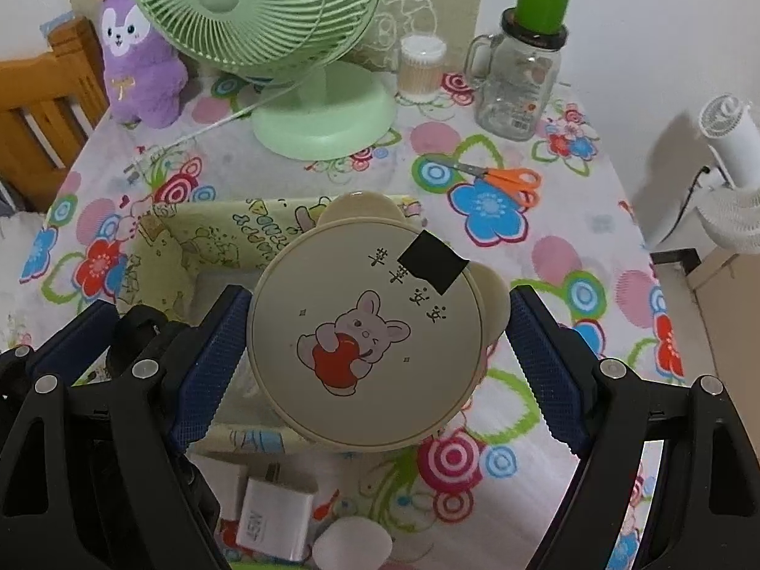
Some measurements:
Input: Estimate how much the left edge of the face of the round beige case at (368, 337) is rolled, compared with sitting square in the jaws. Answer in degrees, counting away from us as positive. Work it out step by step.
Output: Normal (right, down, forward): x=-0.01, y=-0.10, z=-1.00
Line between the fingertips: x=1.00, y=0.00, z=0.00
Result: 1
